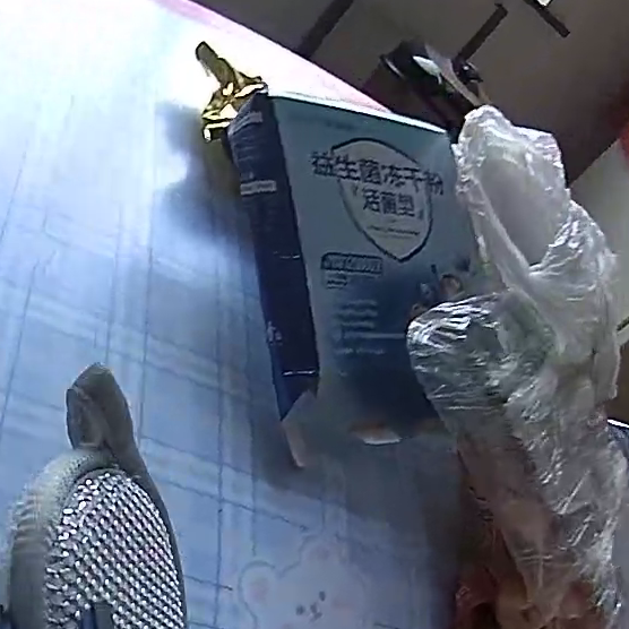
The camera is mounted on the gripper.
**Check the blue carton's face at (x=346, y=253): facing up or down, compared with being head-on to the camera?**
up

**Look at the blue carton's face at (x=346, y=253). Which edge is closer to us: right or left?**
left

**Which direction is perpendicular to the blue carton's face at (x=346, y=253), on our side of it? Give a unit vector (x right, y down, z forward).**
(0.51, -0.26, -0.82)

